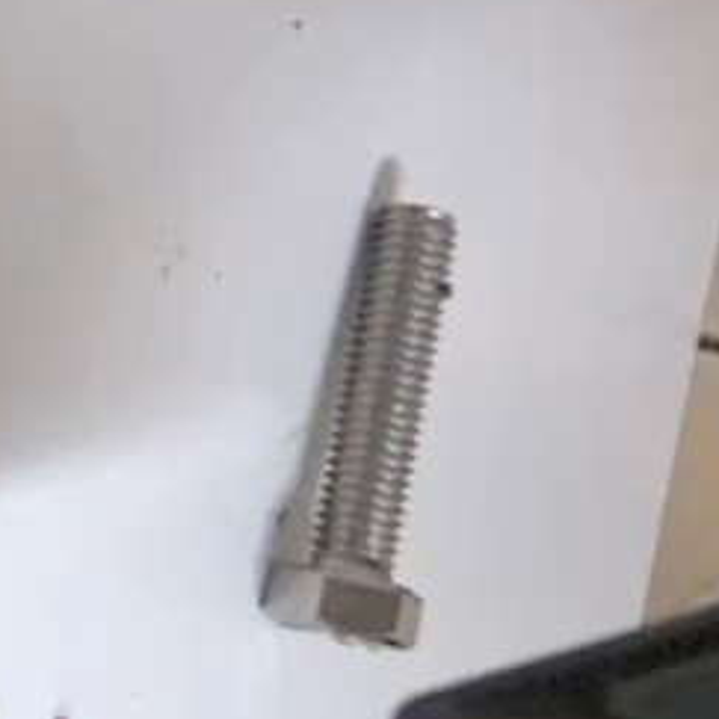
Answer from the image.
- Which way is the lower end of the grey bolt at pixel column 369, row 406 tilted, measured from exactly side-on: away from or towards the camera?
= towards the camera
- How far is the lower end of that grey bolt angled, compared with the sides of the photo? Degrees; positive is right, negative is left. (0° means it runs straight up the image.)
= -13
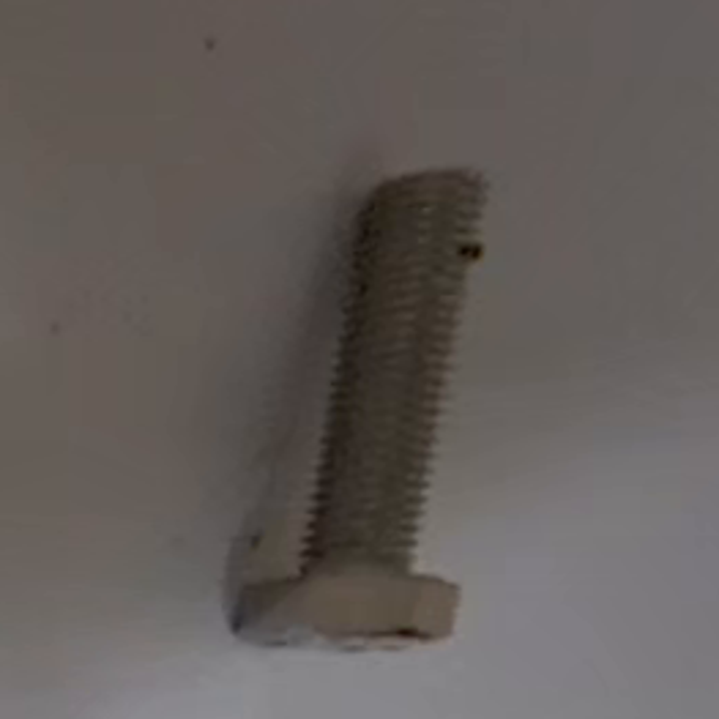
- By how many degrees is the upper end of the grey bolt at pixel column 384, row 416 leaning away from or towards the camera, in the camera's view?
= 11 degrees away from the camera
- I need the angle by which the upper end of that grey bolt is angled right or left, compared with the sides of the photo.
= 11 degrees right
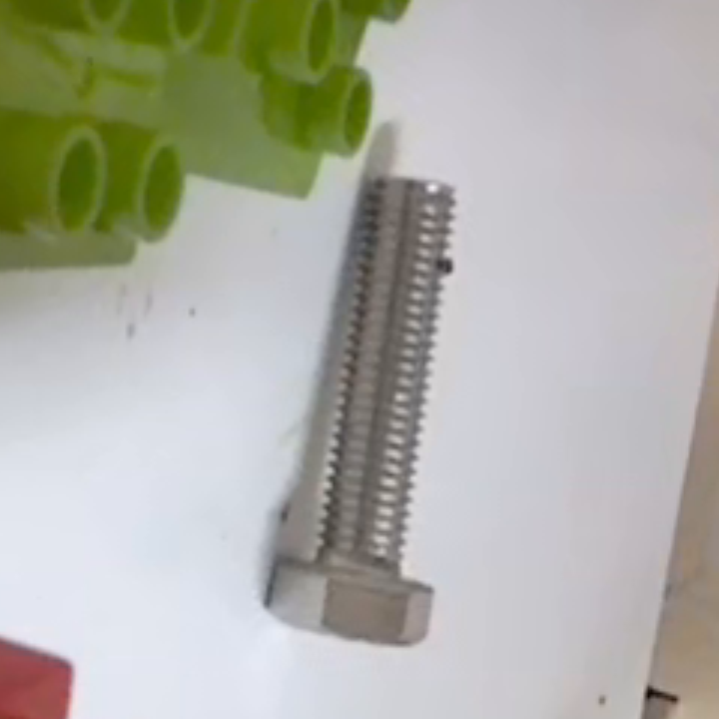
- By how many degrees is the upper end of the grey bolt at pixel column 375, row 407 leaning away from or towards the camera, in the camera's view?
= 2 degrees away from the camera
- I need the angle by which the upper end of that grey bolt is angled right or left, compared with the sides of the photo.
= 9 degrees right
